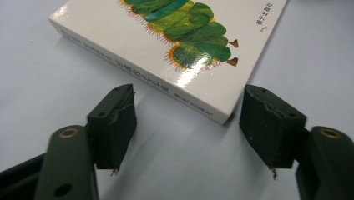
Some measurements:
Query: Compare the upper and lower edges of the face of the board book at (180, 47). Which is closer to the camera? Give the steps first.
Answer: Normal (right, down, forward): (0.06, -0.42, -0.91)
Result: lower
